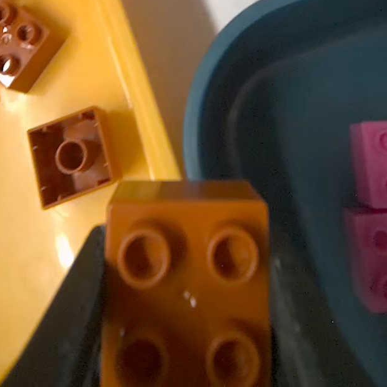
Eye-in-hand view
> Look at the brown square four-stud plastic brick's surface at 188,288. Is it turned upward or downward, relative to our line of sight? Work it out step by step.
Normal (right, down, forward): [0.04, 0.20, -0.98]
Result: down
